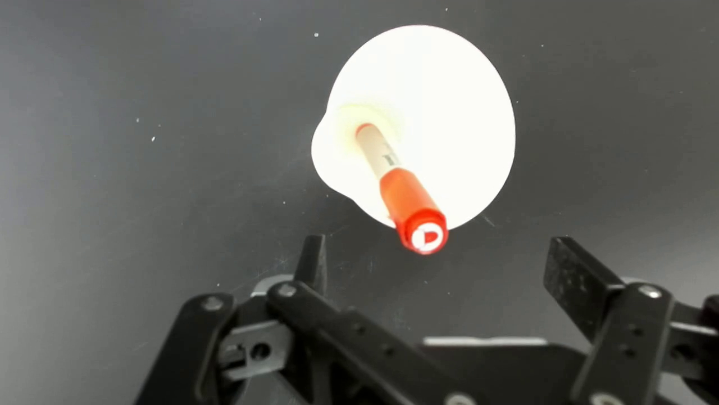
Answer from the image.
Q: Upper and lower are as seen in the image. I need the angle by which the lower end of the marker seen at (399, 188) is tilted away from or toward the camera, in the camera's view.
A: Toward by 60°
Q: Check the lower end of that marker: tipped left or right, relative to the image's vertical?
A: Right
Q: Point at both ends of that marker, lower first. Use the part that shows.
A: (435, 252) and (363, 124)
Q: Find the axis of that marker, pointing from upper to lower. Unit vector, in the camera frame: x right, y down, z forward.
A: [0.18, 0.50, -0.85]
